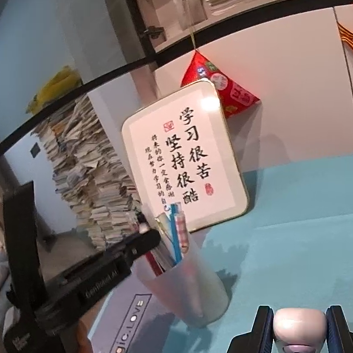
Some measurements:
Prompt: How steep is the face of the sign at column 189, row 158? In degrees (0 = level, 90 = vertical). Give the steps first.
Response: Normal (right, down, forward): [-0.42, 0.06, -0.90]
Up: [-0.47, -0.83, -0.31]
Result: 65°

